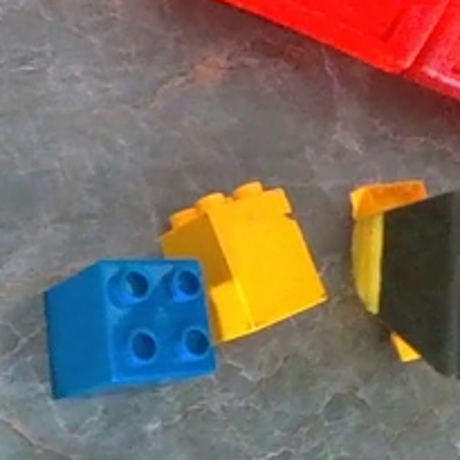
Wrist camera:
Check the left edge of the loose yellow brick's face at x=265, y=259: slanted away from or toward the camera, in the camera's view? Toward
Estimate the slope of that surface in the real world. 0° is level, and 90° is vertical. 2°
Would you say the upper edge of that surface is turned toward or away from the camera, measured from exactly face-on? Away
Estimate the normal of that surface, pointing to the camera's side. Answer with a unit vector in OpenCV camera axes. [0.52, -0.28, -0.81]
